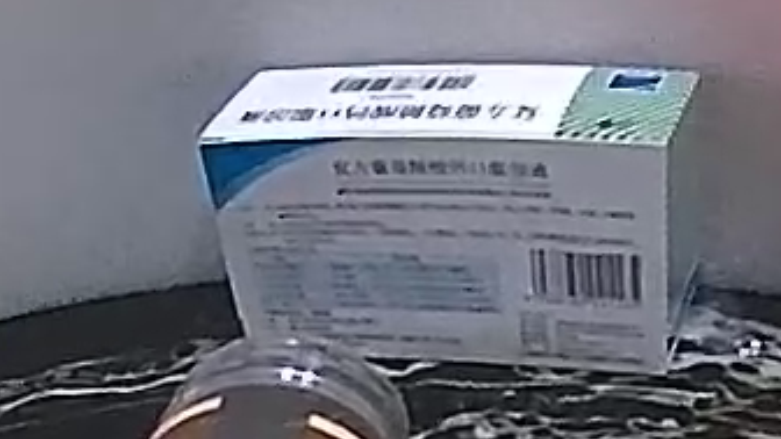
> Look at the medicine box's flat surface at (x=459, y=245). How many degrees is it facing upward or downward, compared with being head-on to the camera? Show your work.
Normal (right, down, forward): [-0.32, 0.51, -0.80]
Result: 33 deg downward
